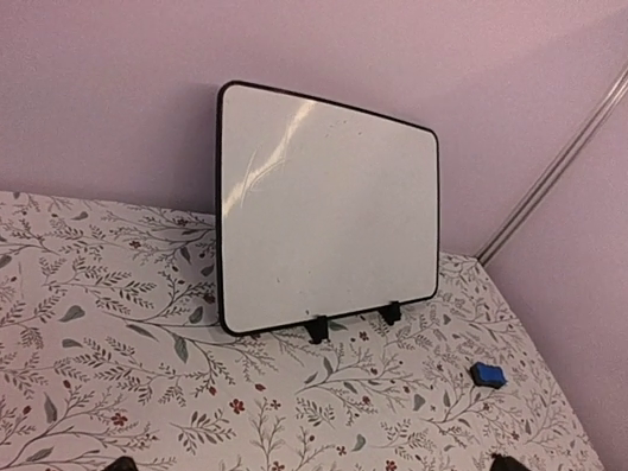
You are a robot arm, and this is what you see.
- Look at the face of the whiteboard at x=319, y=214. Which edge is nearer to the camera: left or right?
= the left edge
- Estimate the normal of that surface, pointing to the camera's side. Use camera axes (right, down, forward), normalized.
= [0.61, 0.02, -0.79]
